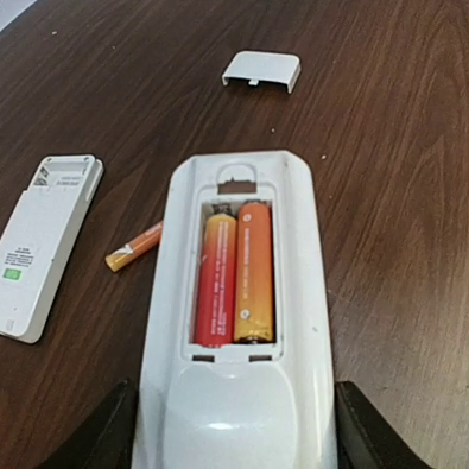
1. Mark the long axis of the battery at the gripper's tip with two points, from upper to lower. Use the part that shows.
(255, 202) and (254, 342)
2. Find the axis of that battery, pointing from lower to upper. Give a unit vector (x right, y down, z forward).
[0.04, -0.81, 0.58]
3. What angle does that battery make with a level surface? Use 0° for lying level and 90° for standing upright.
6°
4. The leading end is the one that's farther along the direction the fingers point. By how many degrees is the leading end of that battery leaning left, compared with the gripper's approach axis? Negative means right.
-2
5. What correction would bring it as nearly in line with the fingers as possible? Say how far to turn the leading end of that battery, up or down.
Turn it 25° down
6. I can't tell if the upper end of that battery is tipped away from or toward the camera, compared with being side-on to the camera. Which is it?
Away
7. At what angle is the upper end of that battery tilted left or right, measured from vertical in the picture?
1° right
